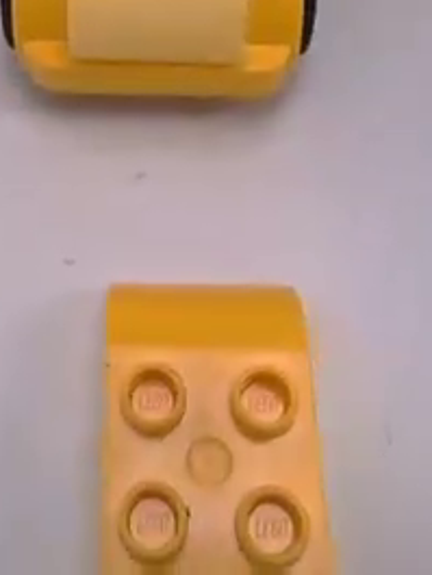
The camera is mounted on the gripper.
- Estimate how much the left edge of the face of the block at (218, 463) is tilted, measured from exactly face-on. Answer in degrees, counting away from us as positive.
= -2
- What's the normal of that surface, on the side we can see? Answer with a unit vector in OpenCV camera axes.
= x=0.04, y=-0.30, z=-0.95
